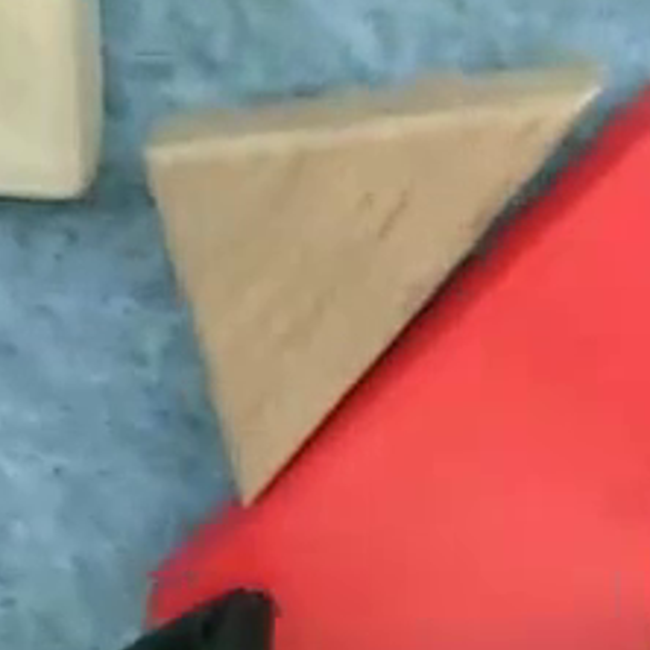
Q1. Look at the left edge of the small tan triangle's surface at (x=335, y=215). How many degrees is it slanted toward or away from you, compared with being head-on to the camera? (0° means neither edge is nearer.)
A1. away from me by 5°

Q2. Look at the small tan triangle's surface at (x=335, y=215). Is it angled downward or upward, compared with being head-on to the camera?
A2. downward

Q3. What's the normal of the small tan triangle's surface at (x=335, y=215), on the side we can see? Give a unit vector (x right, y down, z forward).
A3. x=-0.09, y=0.50, z=-0.86

